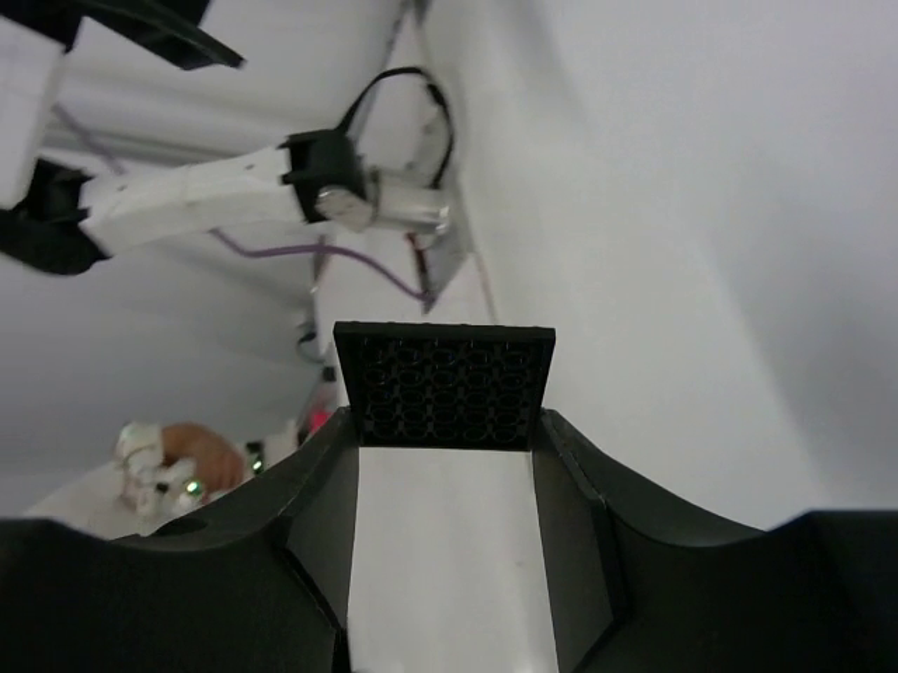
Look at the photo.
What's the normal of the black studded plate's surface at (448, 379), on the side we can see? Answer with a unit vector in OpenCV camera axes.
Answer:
(-0.06, 0.68, -0.73)
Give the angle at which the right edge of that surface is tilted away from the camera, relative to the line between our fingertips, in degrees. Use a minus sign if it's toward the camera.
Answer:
-3
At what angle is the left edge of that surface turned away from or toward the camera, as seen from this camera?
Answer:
Away by 5 degrees
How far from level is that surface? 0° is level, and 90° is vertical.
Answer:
70 degrees
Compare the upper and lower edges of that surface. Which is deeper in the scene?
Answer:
Lower
